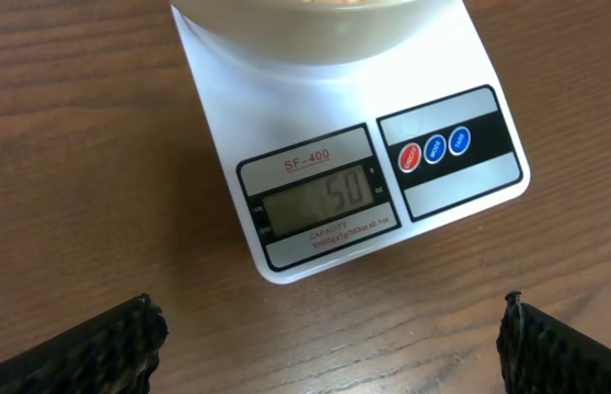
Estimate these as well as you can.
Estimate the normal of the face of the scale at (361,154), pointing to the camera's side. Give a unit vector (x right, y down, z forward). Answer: [0.05, -0.04, -1.00]
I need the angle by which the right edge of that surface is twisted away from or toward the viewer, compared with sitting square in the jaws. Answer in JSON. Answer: {"direction": "away", "degrees": 7}
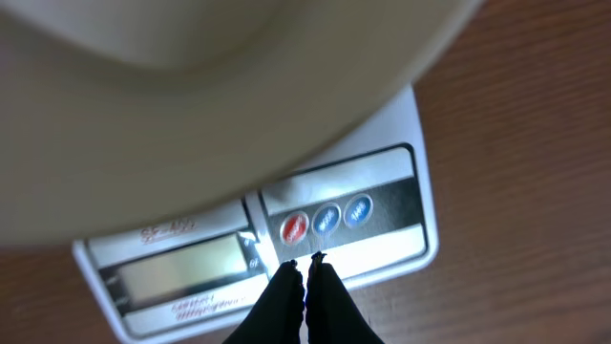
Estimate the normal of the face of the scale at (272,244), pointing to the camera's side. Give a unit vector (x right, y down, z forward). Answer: [0.10, 0.24, -0.97]
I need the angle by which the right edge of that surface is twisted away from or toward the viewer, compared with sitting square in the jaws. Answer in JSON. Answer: {"direction": "away", "degrees": 6}
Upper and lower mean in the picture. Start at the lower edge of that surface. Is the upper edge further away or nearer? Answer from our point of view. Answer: nearer
